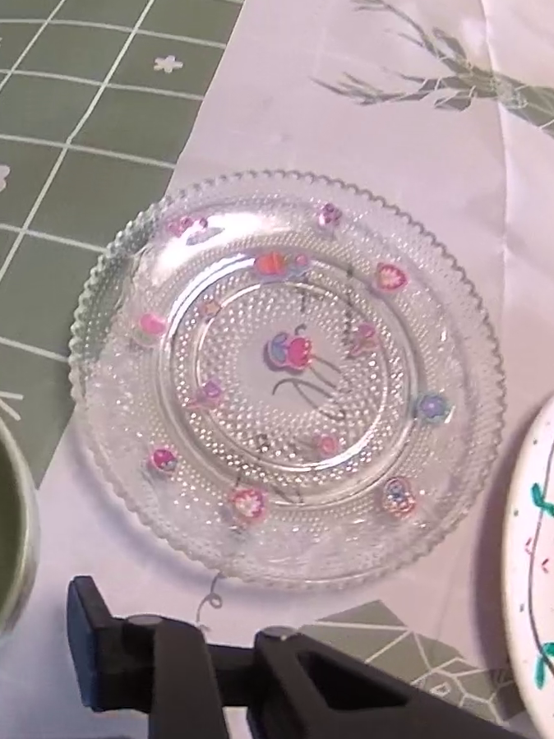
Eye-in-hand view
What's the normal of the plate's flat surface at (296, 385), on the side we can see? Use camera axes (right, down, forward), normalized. [0.13, -0.40, -0.91]
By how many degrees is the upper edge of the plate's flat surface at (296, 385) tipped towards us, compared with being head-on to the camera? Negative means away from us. -23
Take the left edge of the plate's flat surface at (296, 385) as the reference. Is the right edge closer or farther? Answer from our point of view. farther
